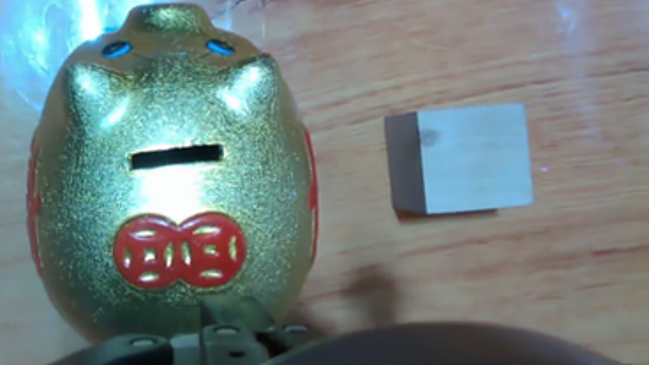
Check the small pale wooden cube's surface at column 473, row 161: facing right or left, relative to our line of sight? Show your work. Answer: Normal (right, down, forward): [0.25, 0.02, -0.97]
Result: right
